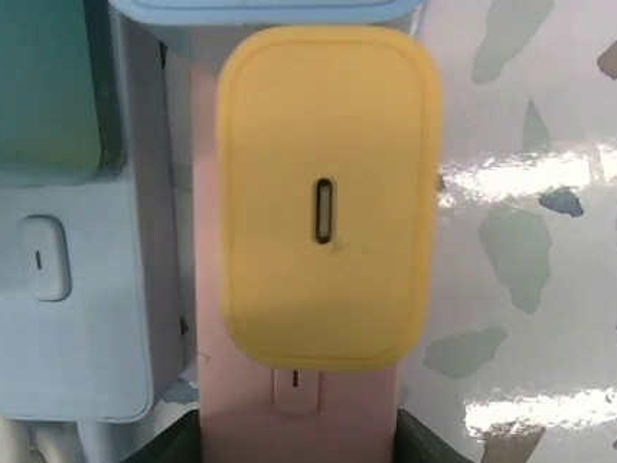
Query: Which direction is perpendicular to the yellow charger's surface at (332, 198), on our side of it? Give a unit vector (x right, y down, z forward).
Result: [-0.06, 0.03, -1.00]
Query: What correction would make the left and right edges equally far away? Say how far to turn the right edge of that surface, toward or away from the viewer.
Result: turn it away from the viewer by 1 degree
